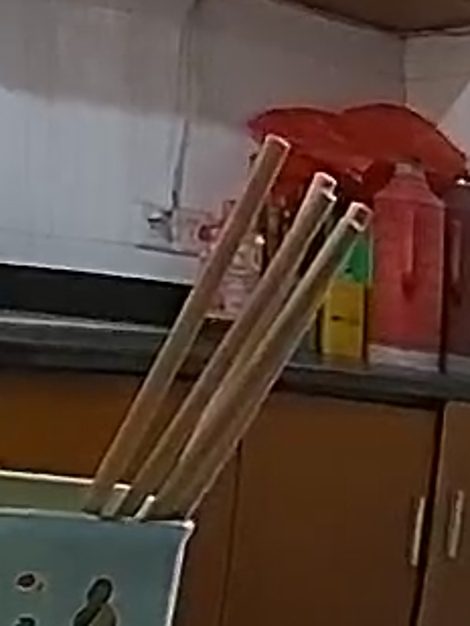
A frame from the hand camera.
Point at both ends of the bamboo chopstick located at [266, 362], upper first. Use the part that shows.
[356, 202] and [168, 521]
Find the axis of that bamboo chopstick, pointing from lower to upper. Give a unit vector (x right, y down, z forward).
x=0.51, y=-0.84, z=-0.16
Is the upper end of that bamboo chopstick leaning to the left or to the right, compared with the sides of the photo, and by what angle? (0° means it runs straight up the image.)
to the right by 30 degrees
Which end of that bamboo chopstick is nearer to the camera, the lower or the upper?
the upper end
